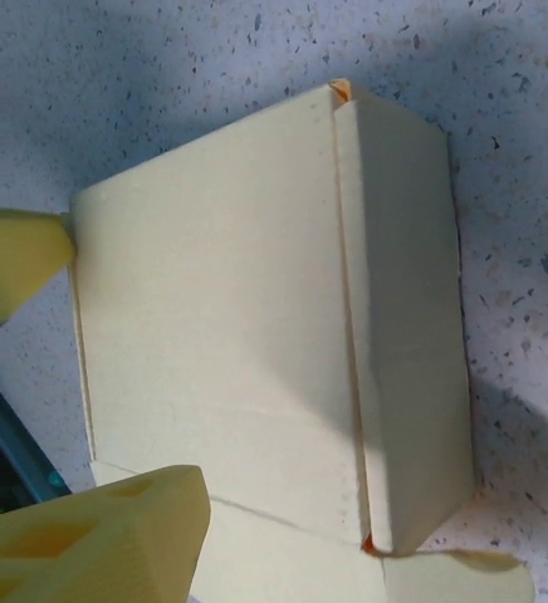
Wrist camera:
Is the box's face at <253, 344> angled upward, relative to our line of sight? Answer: no
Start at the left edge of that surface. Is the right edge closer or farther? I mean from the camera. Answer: closer
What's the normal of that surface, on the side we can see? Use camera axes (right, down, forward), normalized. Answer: x=-0.77, y=0.07, z=-0.63
